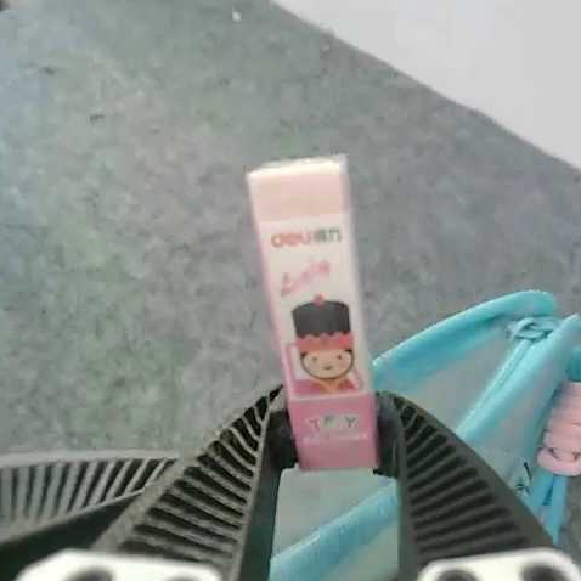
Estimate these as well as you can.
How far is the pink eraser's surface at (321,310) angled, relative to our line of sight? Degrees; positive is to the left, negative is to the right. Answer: 0
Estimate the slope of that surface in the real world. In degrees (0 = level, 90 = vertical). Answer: 52 degrees.
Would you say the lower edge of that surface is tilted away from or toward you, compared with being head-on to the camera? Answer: Away.
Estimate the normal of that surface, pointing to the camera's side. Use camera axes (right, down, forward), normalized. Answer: [-0.05, 0.27, -0.96]
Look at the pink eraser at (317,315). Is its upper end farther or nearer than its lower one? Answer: Nearer.
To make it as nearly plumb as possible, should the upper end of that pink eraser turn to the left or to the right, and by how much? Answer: Turn it 8 degrees right.
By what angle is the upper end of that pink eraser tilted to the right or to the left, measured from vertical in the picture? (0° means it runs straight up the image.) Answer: 10 degrees left.
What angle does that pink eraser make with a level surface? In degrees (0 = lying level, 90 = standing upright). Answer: 52 degrees.
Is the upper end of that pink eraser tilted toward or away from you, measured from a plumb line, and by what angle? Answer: 37 degrees away.
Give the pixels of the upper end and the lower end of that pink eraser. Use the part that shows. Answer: (291,160) and (343,473)
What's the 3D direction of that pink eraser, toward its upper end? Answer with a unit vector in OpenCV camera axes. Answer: [-0.17, -0.95, -0.27]
